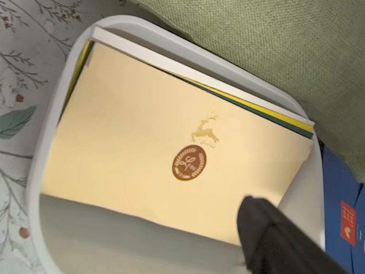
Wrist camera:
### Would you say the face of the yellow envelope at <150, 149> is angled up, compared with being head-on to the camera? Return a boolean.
False

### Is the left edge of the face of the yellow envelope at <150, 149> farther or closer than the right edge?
Closer

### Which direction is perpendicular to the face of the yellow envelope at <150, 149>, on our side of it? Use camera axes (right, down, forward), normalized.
[0.39, 0.47, -0.79]

